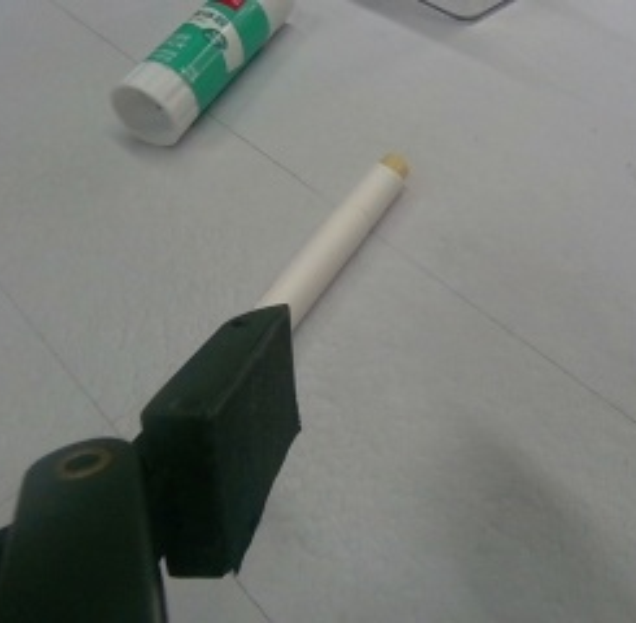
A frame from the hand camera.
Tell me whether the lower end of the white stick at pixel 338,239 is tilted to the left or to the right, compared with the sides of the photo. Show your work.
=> Ends: lower 272,318; upper 404,160
Result: left
